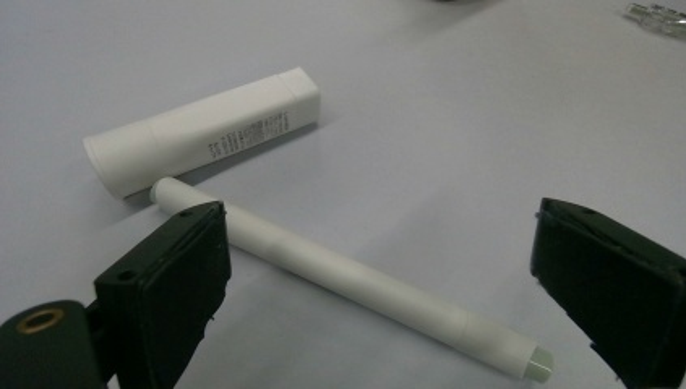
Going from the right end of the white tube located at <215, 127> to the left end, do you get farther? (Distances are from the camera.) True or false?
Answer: false
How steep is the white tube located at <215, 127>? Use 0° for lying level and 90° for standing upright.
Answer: 2 degrees
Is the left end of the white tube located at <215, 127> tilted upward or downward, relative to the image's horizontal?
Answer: down
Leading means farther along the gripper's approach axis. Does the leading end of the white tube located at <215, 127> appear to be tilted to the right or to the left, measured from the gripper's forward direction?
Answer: right
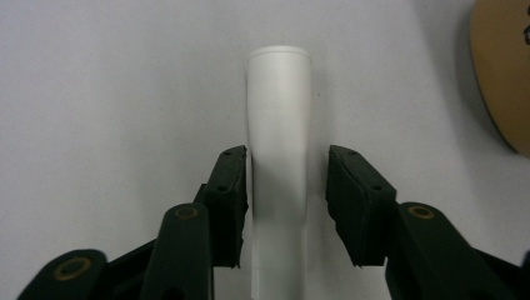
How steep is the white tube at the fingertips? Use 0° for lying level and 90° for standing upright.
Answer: 4 degrees
